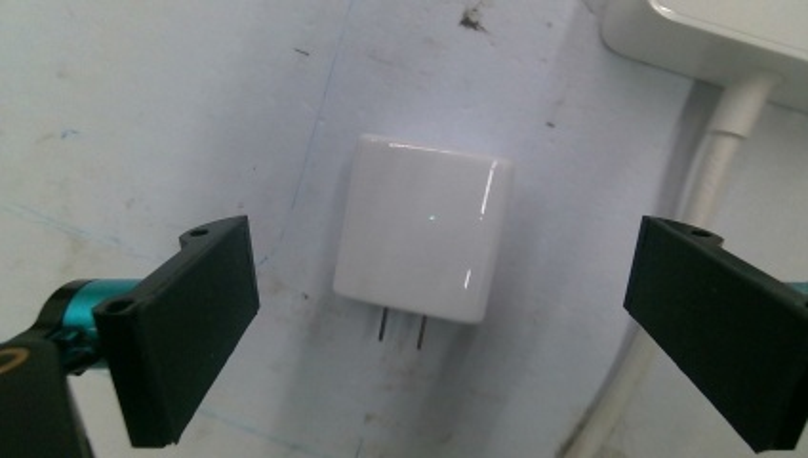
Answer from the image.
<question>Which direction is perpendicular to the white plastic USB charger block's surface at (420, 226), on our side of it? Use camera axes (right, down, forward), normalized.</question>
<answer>[-0.10, 0.09, -0.99]</answer>
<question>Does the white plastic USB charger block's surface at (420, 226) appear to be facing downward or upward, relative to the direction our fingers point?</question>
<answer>upward</answer>
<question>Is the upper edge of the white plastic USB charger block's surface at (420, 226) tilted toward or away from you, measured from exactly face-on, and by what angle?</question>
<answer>toward me by 5°</answer>
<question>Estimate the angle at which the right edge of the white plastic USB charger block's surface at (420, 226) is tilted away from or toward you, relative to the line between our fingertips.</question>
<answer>toward me by 6°</answer>
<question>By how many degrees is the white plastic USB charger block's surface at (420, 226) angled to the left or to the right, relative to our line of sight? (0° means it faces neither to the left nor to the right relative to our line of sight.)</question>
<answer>to the left by 3°</answer>
